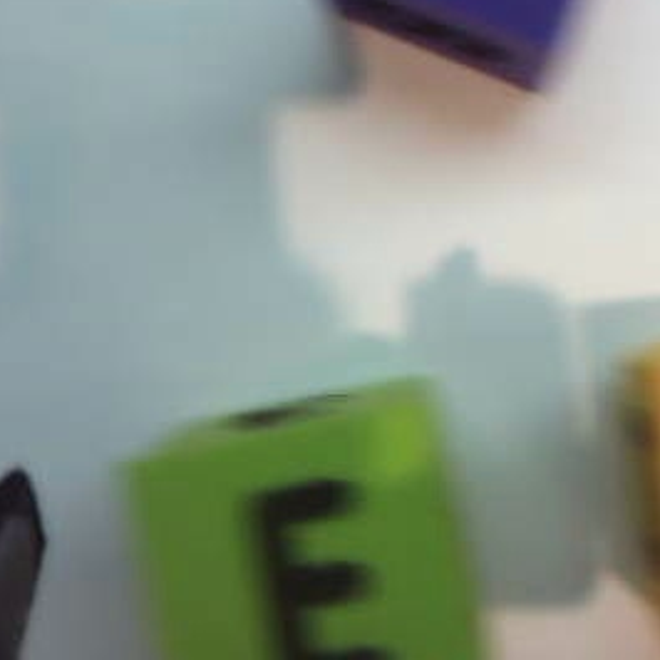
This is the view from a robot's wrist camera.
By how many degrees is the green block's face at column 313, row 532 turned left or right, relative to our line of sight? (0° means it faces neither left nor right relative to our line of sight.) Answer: Left by 6°
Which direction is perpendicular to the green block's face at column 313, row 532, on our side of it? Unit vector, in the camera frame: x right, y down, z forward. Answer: x=-0.10, y=0.07, z=-0.99
